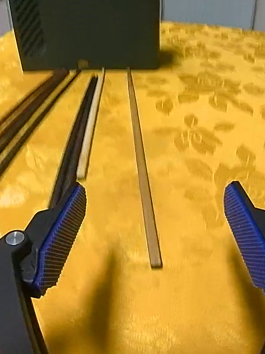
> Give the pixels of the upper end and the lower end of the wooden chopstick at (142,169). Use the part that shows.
(128,69) and (157,268)
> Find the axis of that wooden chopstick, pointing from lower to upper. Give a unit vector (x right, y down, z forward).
(-0.07, -0.73, 0.68)
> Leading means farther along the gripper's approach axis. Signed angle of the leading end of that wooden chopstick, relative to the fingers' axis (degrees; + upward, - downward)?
21
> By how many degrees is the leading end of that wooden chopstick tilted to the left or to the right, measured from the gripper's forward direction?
8 degrees to the left
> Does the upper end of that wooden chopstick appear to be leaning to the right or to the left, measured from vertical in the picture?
to the left
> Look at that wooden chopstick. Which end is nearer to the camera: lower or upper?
the lower end
